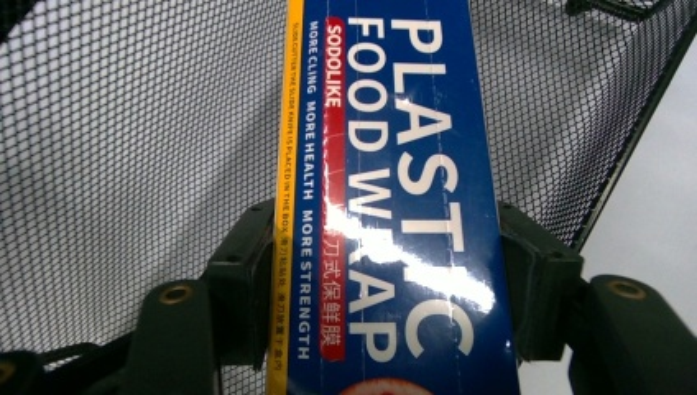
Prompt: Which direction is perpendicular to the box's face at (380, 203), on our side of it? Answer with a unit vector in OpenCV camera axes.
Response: x=-0.02, y=-0.29, z=-0.96

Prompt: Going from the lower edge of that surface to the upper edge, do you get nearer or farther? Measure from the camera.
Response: farther

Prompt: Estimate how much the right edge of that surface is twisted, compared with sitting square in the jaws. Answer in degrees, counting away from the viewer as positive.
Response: -2

